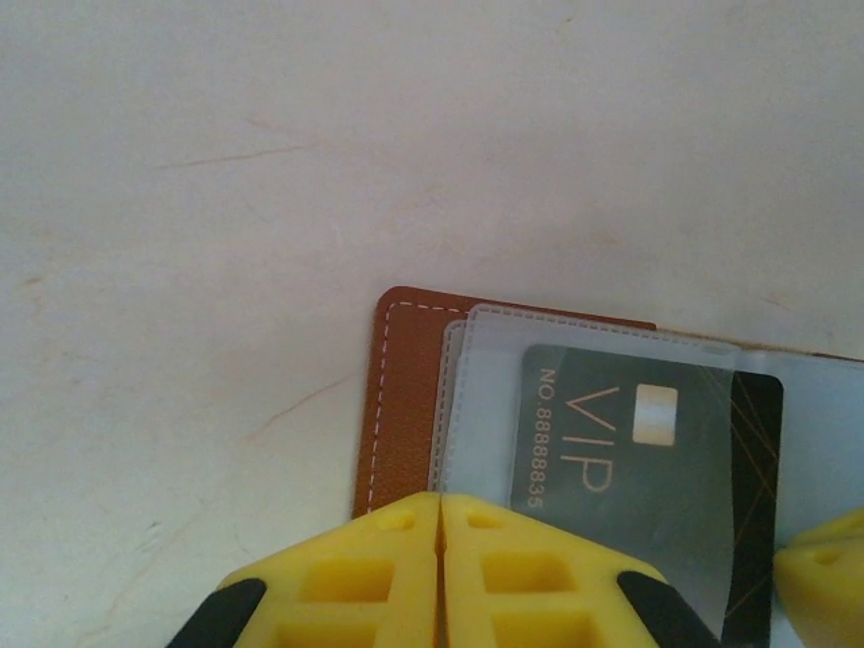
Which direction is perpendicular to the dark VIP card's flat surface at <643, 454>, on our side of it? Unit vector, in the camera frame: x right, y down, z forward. [0.23, -0.09, -0.97]
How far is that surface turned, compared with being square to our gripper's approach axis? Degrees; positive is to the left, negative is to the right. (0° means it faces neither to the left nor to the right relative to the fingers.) -16
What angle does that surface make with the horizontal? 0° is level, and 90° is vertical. 1 degree
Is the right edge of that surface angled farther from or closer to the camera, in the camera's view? Farther from the camera
